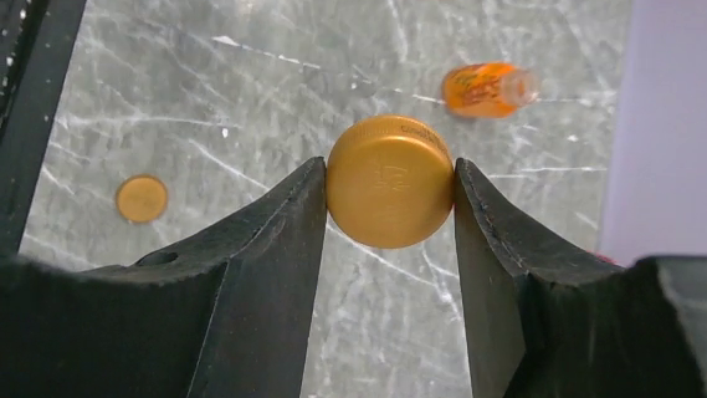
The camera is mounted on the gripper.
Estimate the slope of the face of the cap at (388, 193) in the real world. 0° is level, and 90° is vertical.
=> 36°
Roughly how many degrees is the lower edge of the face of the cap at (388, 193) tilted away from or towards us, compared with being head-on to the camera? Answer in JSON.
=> {"direction": "away", "degrees": 31}
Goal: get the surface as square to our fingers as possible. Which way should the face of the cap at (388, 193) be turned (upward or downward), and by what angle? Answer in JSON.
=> {"turn": "down", "degrees": 28}
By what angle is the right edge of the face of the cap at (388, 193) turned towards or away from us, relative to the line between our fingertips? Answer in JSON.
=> {"direction": "away", "degrees": 3}
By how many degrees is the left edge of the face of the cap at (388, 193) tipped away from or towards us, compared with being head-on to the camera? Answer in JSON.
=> {"direction": "none", "degrees": 0}
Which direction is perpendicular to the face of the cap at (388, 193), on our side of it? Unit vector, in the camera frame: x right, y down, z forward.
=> [-0.05, 0.53, -0.85]
